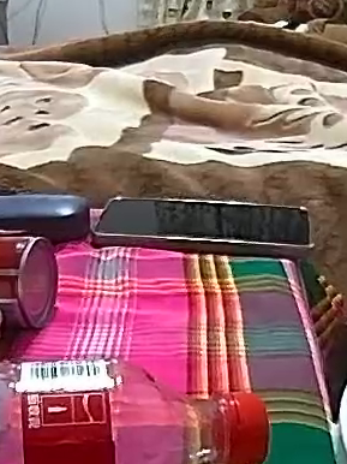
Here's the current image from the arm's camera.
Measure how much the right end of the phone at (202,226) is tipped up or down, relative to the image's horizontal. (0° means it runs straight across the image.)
3 deg down
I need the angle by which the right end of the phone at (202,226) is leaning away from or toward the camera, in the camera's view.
5 deg toward
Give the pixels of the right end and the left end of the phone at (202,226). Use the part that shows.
(311,233) and (92,221)
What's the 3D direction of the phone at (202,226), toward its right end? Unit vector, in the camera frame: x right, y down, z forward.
[0.99, 0.05, -0.12]
